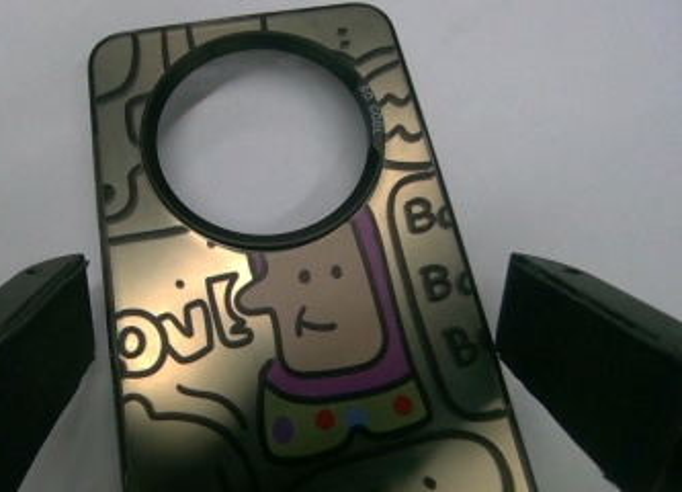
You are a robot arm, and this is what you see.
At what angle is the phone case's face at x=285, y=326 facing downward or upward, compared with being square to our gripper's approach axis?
Up by 33°.
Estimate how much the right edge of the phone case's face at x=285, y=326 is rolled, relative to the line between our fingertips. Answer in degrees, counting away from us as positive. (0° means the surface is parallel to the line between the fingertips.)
0
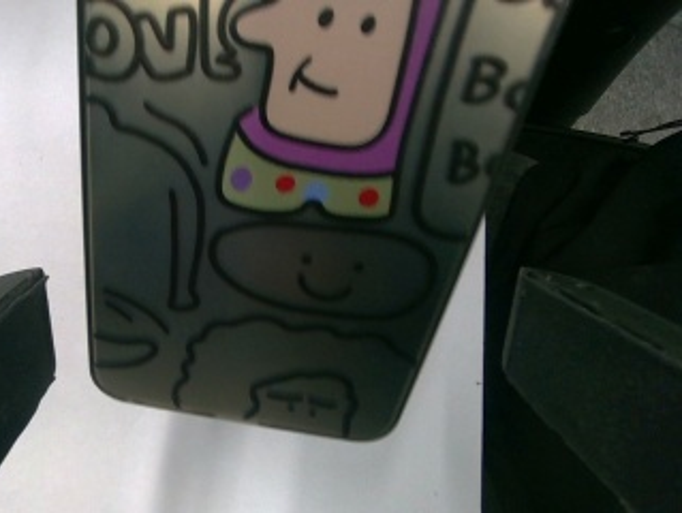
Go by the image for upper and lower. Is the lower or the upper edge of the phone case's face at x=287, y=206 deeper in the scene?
Lower.
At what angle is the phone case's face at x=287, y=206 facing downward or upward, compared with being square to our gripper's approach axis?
Down by 9°.
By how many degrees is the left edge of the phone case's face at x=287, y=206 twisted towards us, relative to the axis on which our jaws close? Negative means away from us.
-7
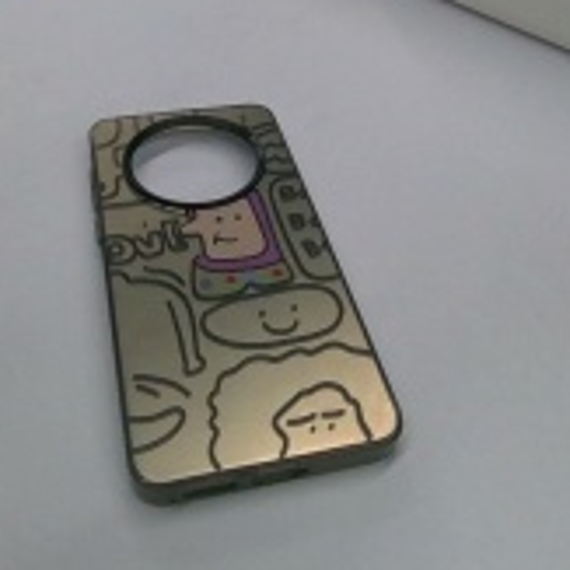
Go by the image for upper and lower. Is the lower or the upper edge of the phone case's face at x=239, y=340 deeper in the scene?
Upper.
